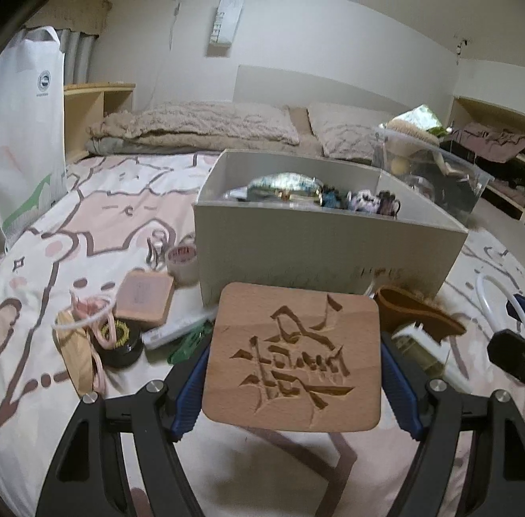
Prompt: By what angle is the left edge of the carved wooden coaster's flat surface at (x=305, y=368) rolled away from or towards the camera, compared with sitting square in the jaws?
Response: 3 degrees towards.

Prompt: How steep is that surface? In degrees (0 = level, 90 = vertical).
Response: 21 degrees.

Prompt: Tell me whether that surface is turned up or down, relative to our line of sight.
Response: Up.

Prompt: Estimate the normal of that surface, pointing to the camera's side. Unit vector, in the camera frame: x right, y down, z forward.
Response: [-0.03, -0.58, -0.82]

